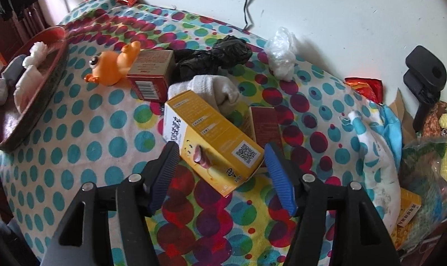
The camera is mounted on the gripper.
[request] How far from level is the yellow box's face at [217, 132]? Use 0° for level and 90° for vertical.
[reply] 7 degrees
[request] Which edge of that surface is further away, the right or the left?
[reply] the right edge
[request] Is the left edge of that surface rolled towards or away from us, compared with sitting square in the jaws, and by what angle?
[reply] towards us by 10 degrees
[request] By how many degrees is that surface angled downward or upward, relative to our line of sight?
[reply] upward by 27 degrees
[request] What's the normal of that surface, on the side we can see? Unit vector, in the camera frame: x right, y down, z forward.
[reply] (0.19, -0.45, -0.87)
